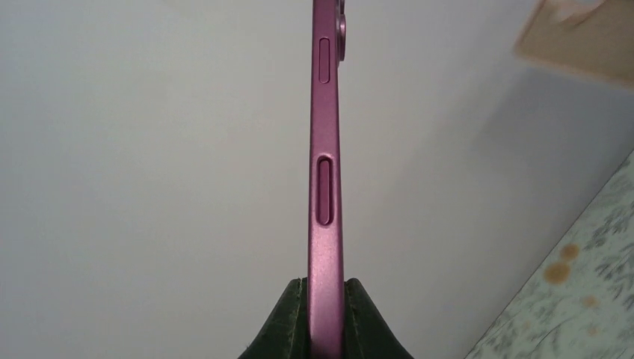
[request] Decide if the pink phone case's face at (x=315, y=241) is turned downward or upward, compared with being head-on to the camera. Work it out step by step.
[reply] Normal (right, down, forward): x=0.00, y=-0.38, z=-0.93
Result: Up.
